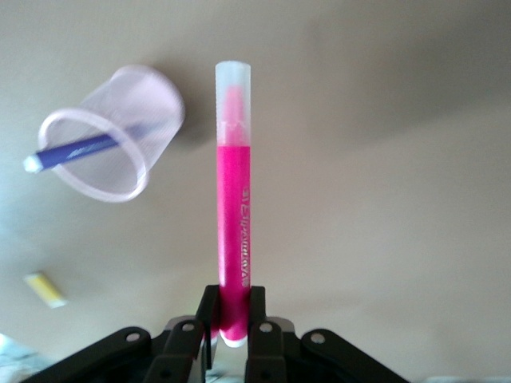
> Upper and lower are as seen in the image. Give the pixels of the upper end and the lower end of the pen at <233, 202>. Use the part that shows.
<232, 61> and <235, 347>
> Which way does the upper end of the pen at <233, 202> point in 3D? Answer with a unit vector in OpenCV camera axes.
[0.00, -0.99, -0.13]
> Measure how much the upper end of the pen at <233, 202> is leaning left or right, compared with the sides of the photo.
1 degree left
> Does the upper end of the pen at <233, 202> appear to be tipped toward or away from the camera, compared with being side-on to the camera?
Toward the camera
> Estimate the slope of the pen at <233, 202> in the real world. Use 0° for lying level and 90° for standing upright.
36 degrees
